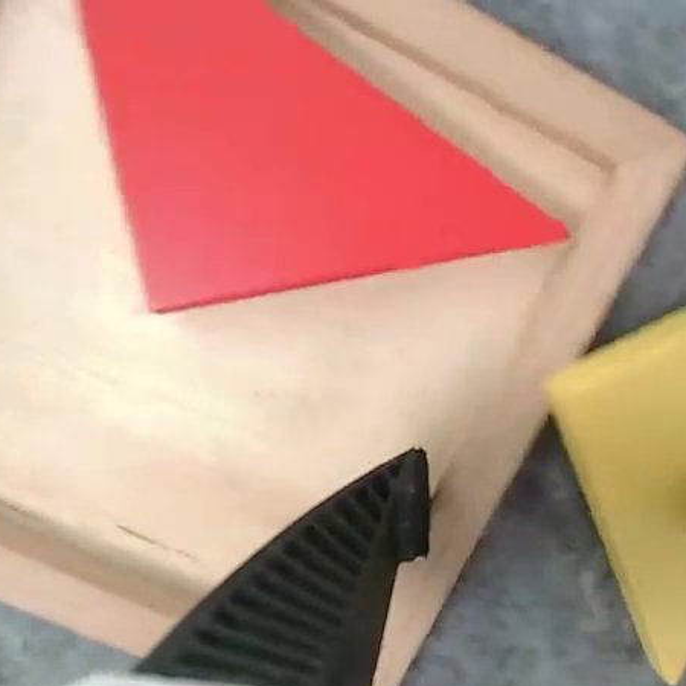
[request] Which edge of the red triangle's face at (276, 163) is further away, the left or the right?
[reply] The left edge
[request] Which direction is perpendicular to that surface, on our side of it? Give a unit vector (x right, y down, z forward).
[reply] (-0.12, 0.13, -0.99)
